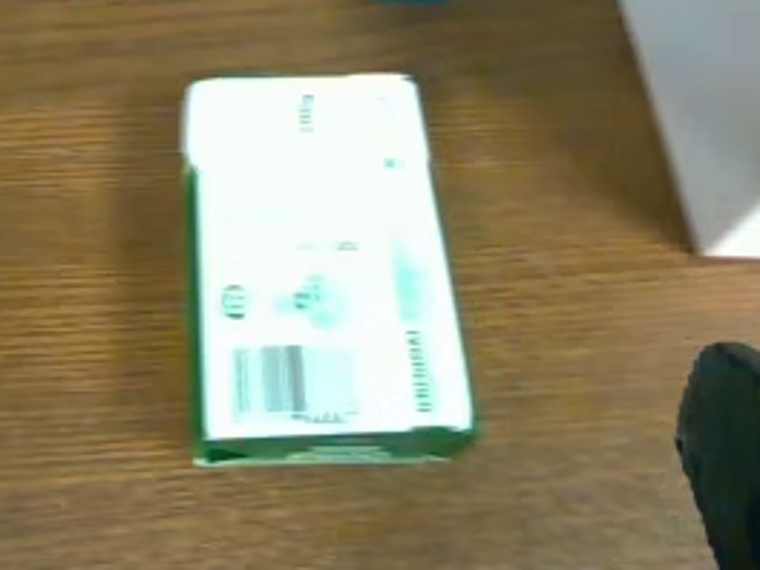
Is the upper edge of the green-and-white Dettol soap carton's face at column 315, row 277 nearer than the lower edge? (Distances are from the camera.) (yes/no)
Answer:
No
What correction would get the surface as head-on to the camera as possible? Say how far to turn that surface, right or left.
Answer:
Turn it 6° left
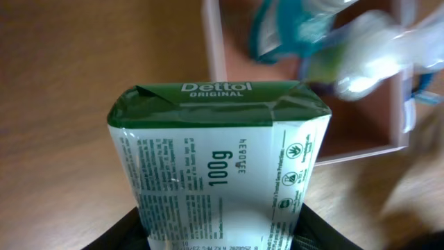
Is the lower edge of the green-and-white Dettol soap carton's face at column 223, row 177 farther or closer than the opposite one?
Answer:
Farther
